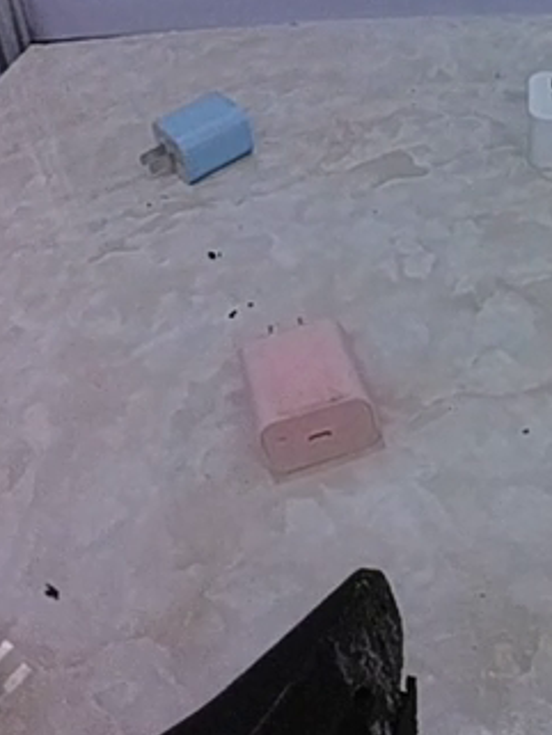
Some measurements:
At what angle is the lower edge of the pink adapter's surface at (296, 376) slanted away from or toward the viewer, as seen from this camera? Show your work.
Normal (right, down, forward): x=-0.22, y=-0.67, z=-0.71
Result: 43° toward the viewer
